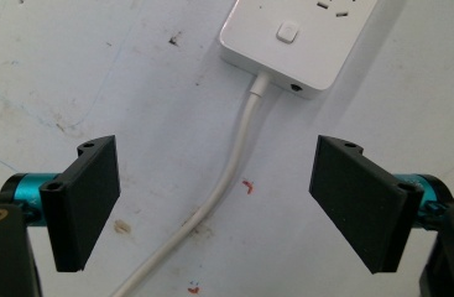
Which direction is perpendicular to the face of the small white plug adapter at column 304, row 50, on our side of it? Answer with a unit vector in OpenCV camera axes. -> (0.00, -0.04, -1.00)
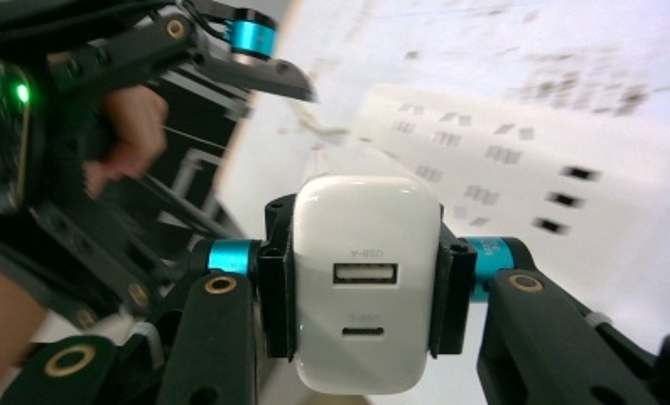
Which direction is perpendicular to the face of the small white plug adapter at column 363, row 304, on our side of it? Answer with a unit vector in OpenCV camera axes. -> (0.02, 0.22, -0.98)
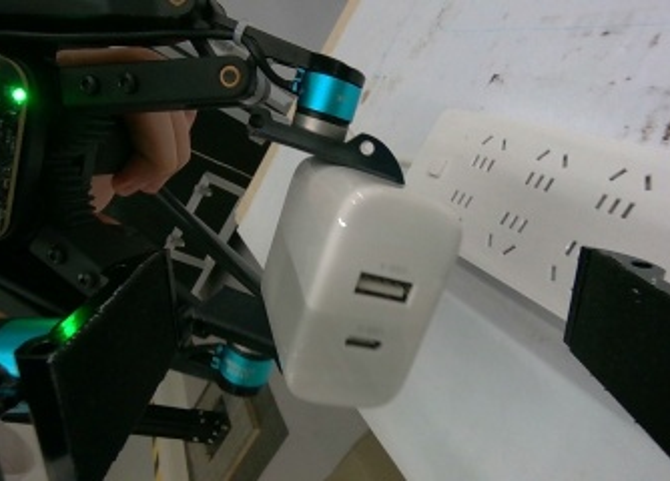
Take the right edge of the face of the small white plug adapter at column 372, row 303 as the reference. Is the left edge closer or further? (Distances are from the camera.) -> Closer
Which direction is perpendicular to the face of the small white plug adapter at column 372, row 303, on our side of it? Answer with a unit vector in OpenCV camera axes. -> (0.17, 0.30, -0.94)
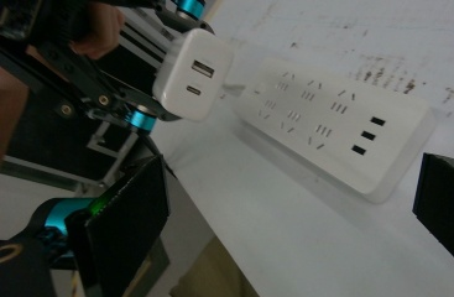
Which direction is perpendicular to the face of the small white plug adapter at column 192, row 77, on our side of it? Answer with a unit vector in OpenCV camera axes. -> (0.23, 0.27, -0.94)
